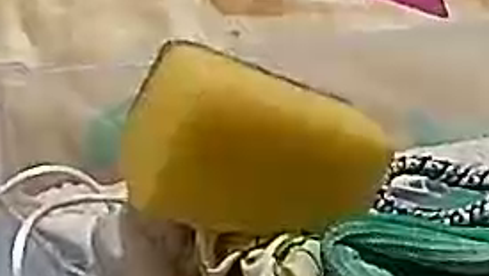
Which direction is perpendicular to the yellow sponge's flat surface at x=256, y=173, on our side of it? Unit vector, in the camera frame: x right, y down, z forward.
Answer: (0.31, 0.35, -0.88)
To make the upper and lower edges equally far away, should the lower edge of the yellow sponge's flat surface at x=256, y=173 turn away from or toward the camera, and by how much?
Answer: Turn it toward the camera by 24 deg.
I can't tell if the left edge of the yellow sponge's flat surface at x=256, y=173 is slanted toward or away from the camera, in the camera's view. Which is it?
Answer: Toward.
